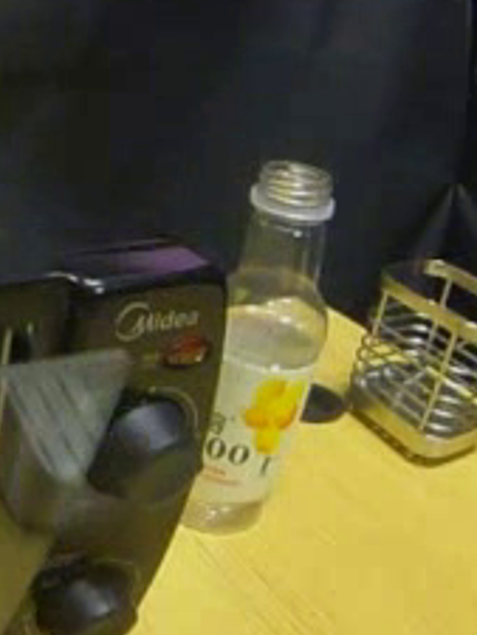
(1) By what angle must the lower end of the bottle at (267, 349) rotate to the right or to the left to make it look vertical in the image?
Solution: turn it 11 degrees right
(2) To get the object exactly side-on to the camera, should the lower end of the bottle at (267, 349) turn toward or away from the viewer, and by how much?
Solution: turn it 16 degrees toward the viewer
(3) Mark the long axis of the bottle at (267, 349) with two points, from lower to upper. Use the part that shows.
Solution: (220, 533) and (292, 163)
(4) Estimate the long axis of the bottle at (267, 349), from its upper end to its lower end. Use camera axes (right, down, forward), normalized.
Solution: x=-0.14, y=0.96, z=0.23
